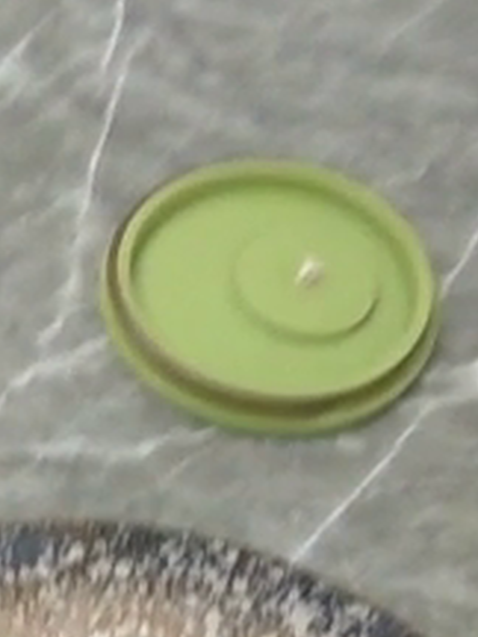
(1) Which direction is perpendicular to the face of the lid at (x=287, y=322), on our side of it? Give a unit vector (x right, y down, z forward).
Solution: (0.14, -0.59, -0.79)
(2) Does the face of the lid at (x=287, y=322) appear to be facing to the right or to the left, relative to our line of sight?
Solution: right
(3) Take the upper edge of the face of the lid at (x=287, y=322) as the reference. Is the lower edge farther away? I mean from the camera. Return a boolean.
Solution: false
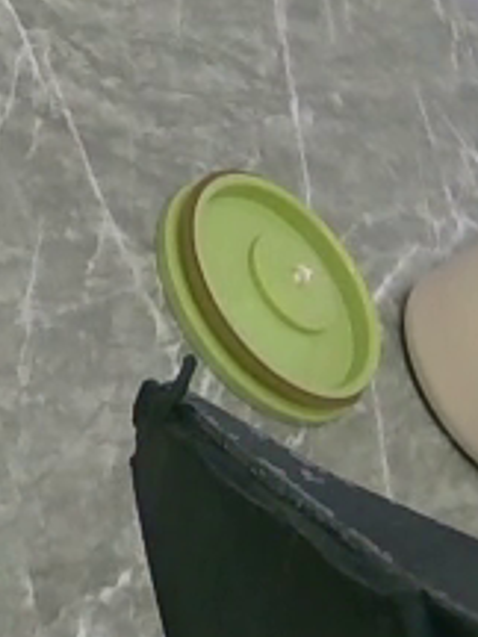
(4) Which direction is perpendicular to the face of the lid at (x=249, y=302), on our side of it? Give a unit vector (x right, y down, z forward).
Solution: (0.70, -0.43, -0.57)
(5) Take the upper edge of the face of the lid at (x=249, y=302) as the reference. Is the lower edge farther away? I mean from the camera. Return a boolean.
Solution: false
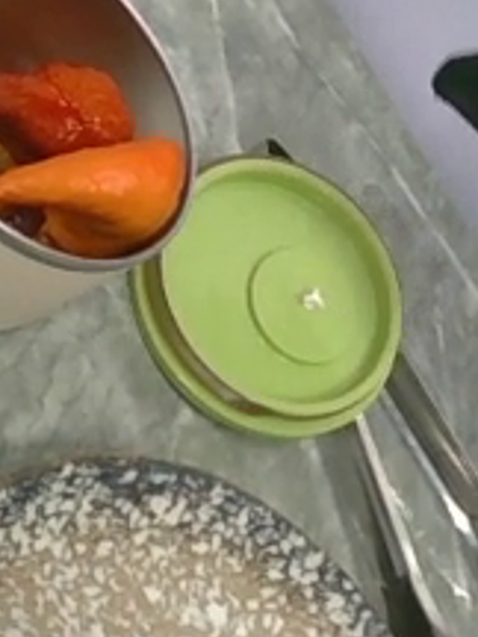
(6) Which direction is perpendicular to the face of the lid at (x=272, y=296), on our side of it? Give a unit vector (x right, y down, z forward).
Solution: (0.60, -0.36, -0.71)
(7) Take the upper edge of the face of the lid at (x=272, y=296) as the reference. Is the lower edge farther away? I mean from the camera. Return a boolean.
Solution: false
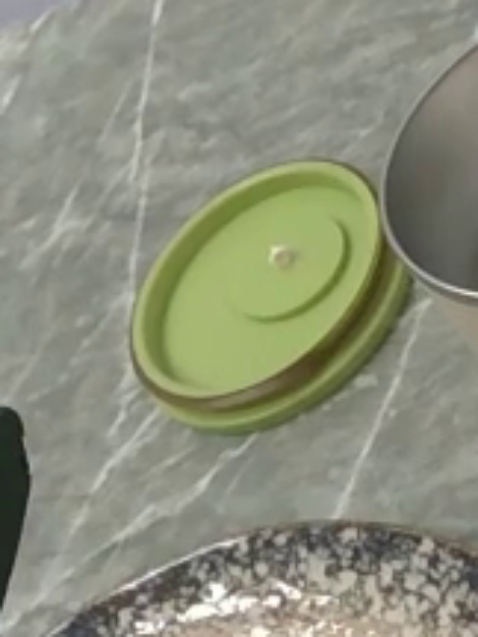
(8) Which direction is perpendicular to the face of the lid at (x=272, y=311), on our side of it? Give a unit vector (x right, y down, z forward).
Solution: (-0.59, -0.56, -0.59)
